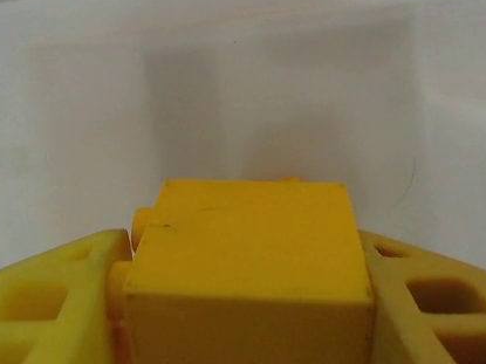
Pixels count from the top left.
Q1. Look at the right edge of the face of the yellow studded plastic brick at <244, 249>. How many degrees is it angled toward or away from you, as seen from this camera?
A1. Away from me by 1 degree.

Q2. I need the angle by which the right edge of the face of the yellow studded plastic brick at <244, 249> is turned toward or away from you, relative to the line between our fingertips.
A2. Away from me by 1 degree.

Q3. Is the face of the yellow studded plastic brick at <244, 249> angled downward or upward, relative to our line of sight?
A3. Upward.

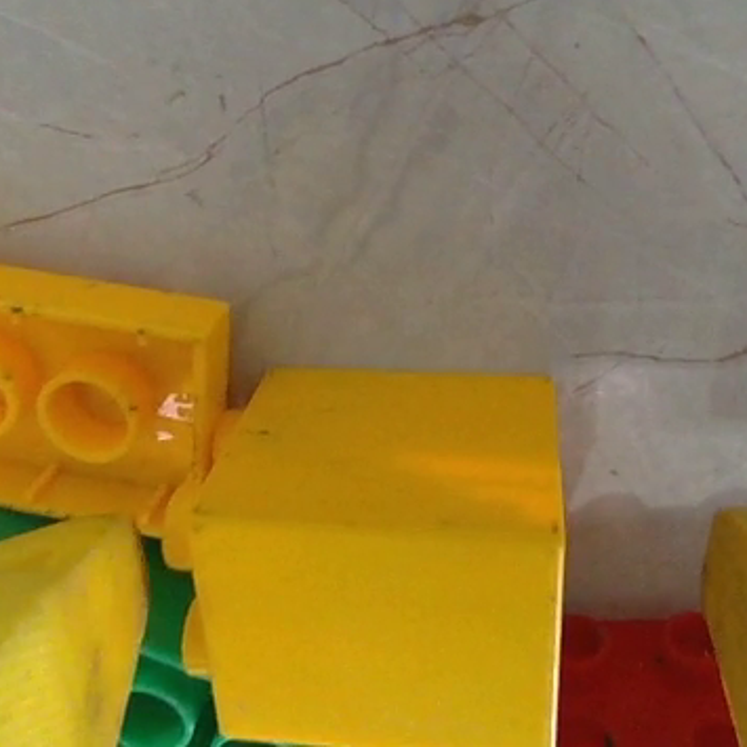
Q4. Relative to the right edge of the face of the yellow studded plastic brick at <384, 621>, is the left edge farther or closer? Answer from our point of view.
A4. Farther.

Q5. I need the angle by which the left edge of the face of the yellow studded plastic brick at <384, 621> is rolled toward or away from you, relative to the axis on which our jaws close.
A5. Away from me by 7 degrees.

